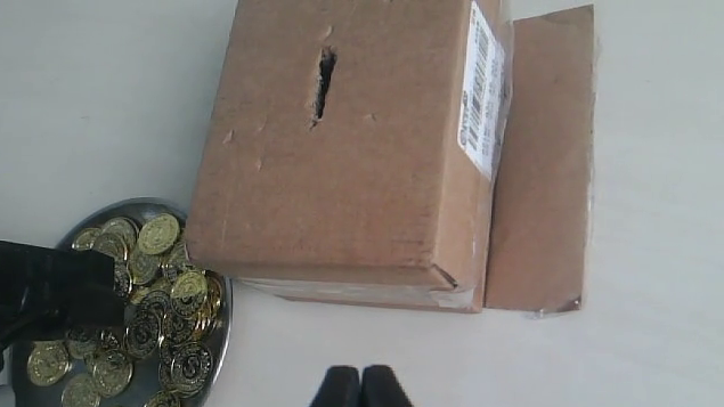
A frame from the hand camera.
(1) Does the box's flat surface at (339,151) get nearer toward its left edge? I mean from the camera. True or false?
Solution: false
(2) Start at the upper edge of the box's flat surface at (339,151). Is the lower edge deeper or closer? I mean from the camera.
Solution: closer
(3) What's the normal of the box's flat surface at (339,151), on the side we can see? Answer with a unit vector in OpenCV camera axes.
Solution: x=-0.36, y=-0.37, z=-0.86
